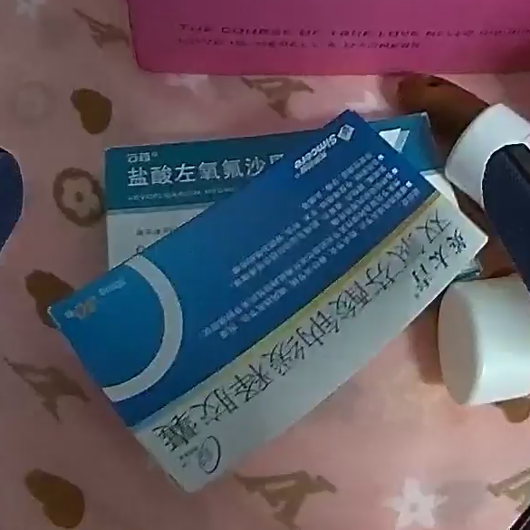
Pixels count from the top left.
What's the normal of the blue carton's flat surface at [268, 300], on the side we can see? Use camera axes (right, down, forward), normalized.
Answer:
(0.10, -0.25, -0.96)
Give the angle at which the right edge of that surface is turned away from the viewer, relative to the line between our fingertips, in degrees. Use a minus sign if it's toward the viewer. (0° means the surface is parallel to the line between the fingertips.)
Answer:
4
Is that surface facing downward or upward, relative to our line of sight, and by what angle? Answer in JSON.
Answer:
{"direction": "up", "degrees": 11}
